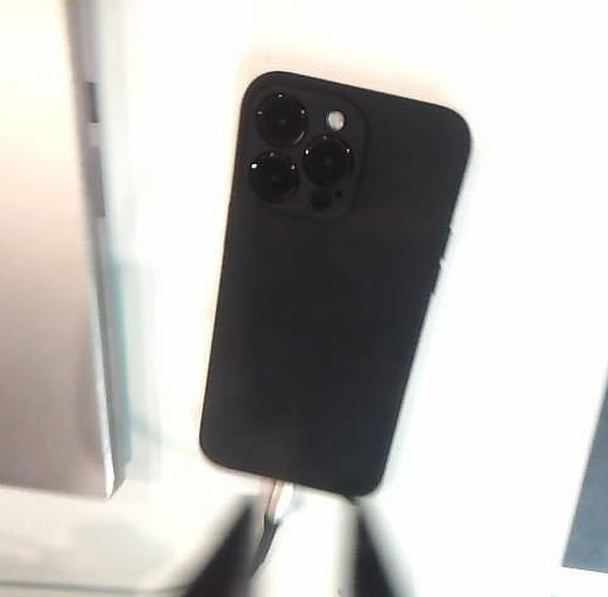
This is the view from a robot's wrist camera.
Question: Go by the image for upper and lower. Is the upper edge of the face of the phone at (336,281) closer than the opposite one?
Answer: yes

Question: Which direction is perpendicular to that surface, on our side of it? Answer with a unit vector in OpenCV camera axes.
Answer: [-0.18, 0.35, -0.92]

